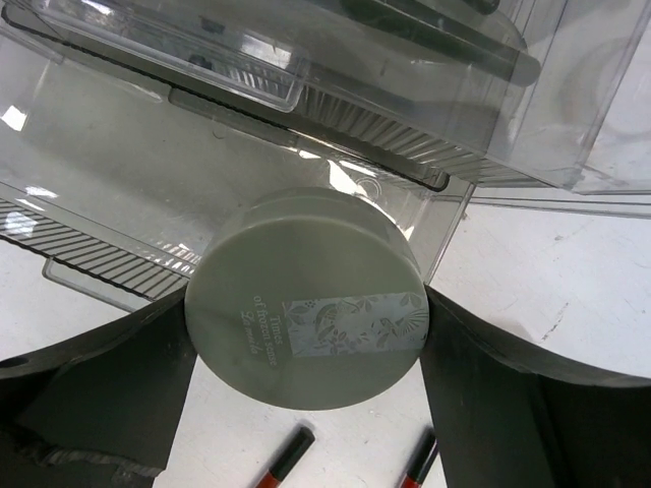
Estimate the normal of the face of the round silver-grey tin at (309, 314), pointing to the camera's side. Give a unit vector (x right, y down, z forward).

[-0.01, 0.41, -0.91]

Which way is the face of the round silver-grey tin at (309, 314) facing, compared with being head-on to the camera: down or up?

Down

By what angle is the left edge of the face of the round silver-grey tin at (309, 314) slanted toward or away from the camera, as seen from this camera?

3 degrees away

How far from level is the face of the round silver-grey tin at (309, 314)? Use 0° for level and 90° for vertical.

18 degrees

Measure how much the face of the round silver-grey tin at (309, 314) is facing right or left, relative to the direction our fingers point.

1 degree left

